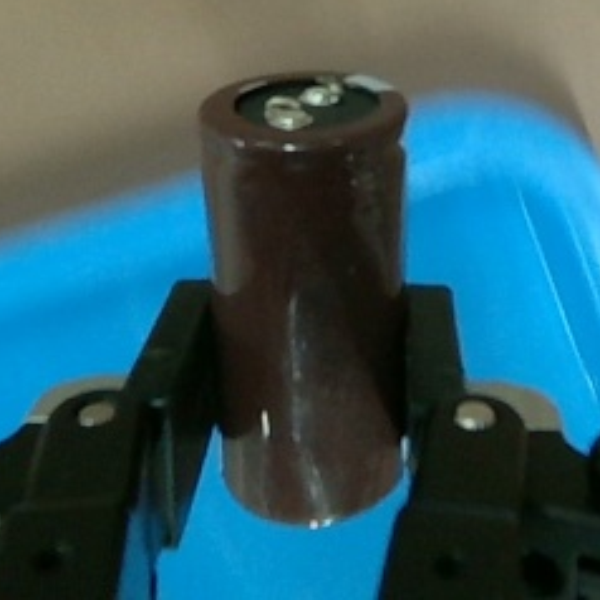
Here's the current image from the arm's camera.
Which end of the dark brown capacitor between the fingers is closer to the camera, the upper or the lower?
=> upper
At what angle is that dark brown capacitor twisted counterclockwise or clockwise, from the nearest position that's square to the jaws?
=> 0 degrees
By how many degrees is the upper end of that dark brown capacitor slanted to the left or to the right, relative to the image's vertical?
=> left by 2 degrees
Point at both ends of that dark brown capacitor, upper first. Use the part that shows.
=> <298, 74> and <311, 526>
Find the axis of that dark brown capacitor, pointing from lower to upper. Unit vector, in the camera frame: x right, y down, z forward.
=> x=-0.04, y=-0.89, z=-0.46
